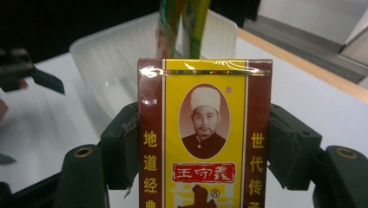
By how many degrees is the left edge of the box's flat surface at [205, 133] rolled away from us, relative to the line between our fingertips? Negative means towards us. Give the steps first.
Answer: Normal (right, down, forward): (-0.02, 0.05, -1.00)
Line between the fingertips: (1.00, 0.01, 0.01)
Result: 2
